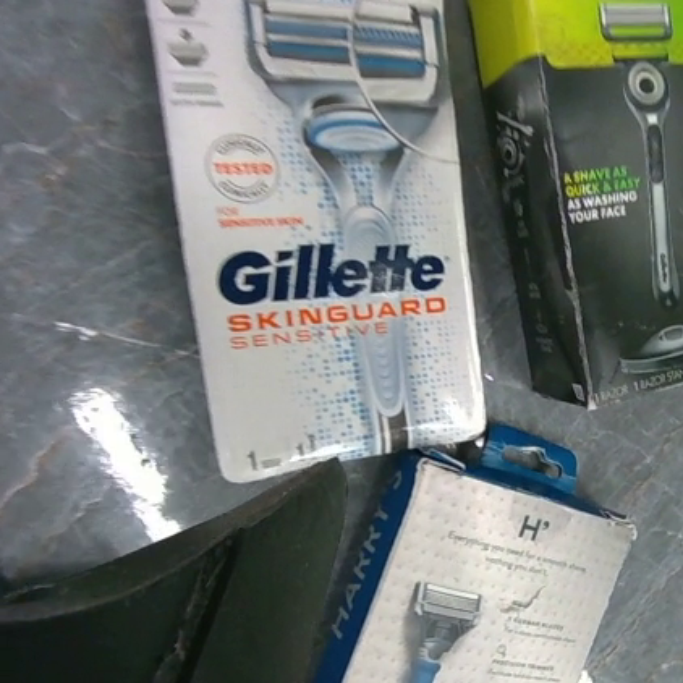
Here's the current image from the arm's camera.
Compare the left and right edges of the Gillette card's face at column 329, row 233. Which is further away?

right

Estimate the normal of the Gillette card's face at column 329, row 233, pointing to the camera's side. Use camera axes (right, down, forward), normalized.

(0.16, 0.02, -0.99)

